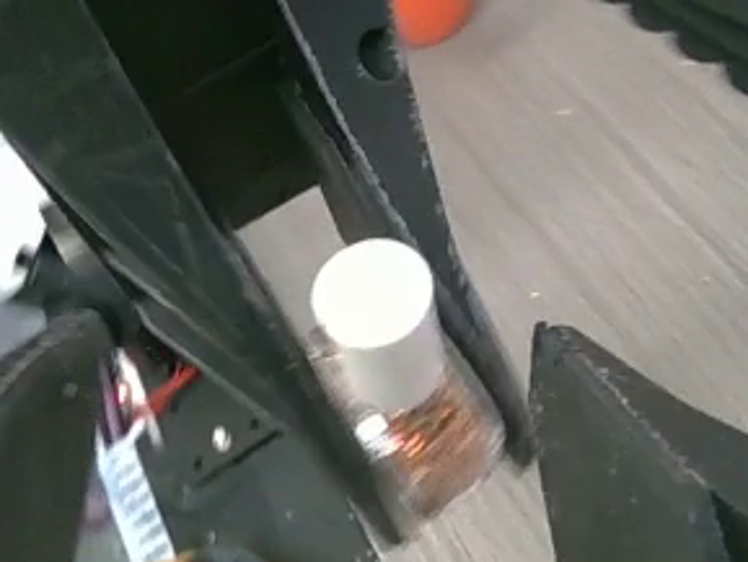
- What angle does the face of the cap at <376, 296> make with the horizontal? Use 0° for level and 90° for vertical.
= 21°
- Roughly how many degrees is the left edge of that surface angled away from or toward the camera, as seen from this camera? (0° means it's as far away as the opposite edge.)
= 3° away
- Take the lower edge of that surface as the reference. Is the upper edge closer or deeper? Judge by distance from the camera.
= Deeper
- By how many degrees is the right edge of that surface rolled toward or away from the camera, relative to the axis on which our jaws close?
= 5° toward
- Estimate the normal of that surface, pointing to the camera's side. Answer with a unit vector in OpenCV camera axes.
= [-0.05, -0.50, -0.87]
